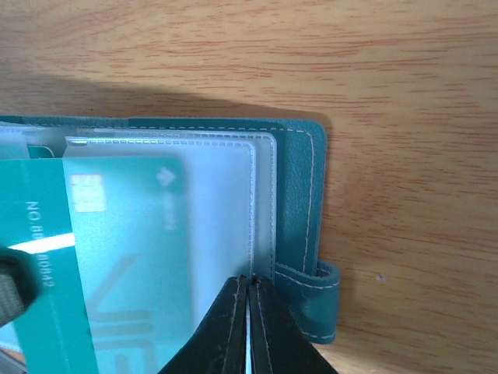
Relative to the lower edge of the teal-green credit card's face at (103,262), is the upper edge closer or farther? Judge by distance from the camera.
Closer.
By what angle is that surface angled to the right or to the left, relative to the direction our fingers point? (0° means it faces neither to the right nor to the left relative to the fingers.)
Right by 6°.
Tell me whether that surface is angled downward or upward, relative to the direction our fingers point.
Up.
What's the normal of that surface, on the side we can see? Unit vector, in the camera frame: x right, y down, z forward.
(0.09, 0.28, -0.96)
